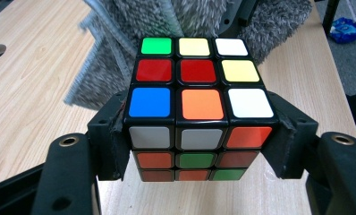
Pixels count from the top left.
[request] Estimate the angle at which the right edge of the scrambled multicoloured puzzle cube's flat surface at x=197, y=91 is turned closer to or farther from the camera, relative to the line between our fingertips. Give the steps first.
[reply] Normal (right, down, forward): [0.03, -0.56, -0.83]
Line between the fingertips: [1.00, 0.01, -0.01]
Result: Farther by 2°.
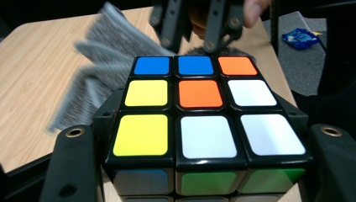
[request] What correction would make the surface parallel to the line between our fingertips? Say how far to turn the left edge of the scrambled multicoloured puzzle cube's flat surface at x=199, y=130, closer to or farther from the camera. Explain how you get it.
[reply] Normal (right, down, forward): [0.00, -0.70, -0.71]
Line between the fingertips: [1.00, 0.01, 0.00]
Result: 0°.
